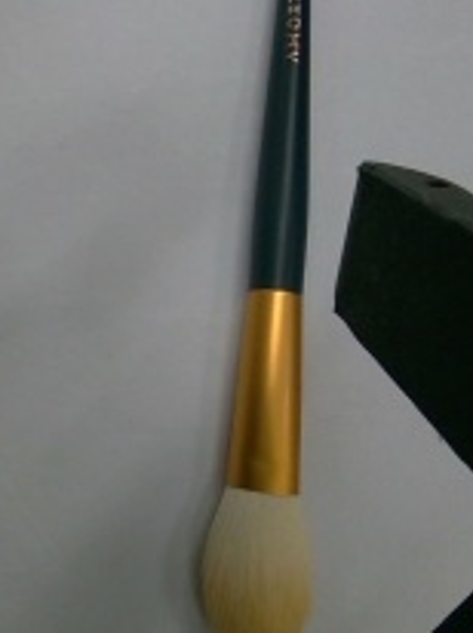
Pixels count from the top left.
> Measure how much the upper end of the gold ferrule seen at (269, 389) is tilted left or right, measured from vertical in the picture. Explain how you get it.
Ends: upper (274, 290); lower (264, 493)
Result: right by 3°
